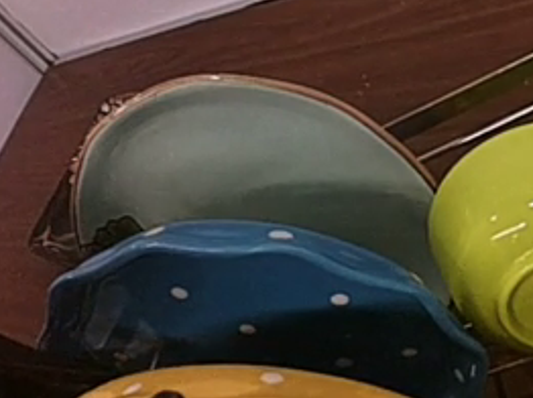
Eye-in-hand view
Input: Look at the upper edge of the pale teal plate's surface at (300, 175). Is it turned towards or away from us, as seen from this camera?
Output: Towards us
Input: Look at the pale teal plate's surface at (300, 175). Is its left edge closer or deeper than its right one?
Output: Deeper
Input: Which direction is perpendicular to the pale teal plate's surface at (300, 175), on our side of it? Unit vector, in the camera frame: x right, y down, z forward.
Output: x=-0.30, y=0.65, z=-0.70
